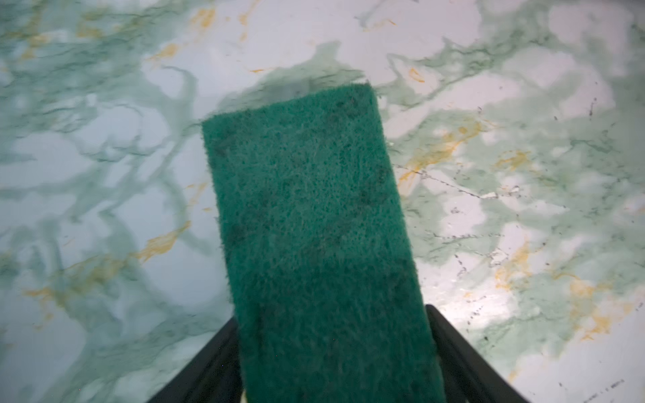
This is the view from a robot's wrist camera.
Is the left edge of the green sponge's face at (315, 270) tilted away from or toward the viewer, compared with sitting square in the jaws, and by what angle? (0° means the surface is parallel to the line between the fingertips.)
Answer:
2° away
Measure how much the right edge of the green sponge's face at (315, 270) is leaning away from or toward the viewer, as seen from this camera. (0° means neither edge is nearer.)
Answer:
6° toward
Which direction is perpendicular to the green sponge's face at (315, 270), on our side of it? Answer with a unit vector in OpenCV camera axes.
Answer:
x=-0.08, y=-0.06, z=-0.99
